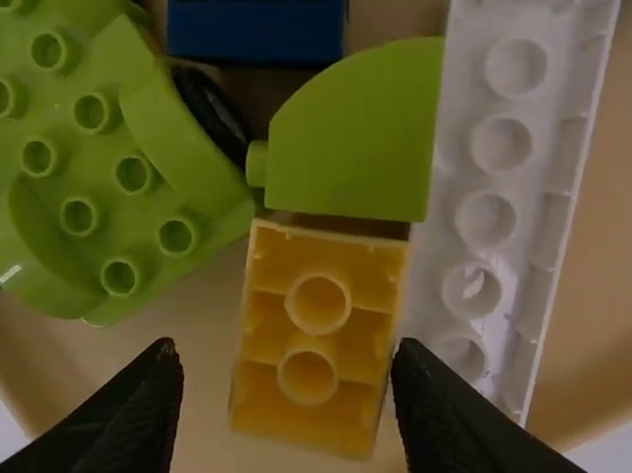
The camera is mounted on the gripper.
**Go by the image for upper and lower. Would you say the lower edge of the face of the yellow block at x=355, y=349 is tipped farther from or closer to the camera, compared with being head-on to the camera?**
farther from the camera

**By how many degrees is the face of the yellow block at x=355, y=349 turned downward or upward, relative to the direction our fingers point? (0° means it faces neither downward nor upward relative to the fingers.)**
upward by 25°

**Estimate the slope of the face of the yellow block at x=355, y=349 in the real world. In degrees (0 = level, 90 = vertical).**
6°

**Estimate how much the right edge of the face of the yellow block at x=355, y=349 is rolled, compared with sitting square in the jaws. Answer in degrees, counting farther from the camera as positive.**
-6

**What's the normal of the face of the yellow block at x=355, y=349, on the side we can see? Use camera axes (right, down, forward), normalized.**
[-0.03, 0.10, -0.99]

